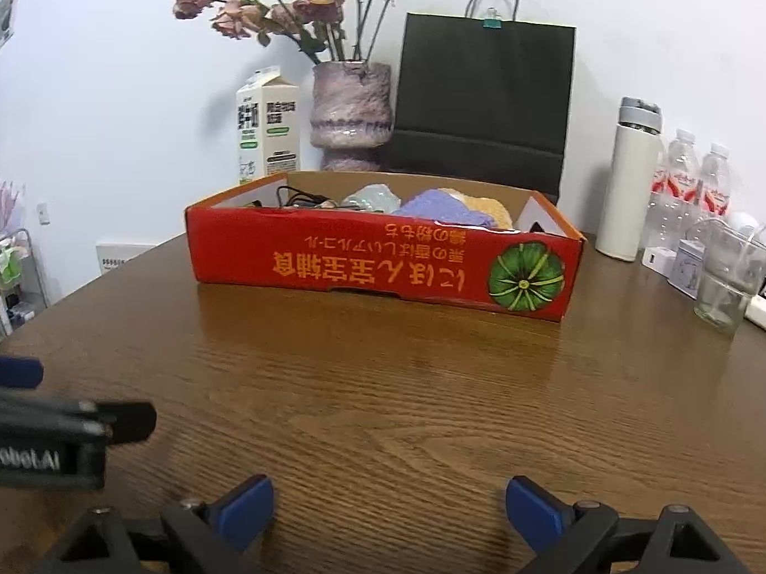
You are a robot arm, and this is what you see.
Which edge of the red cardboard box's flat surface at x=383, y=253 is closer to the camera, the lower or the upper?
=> Upper.
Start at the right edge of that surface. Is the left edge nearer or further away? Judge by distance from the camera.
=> Further away.
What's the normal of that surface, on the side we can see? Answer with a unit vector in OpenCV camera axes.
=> [-0.19, 0.43, -0.88]
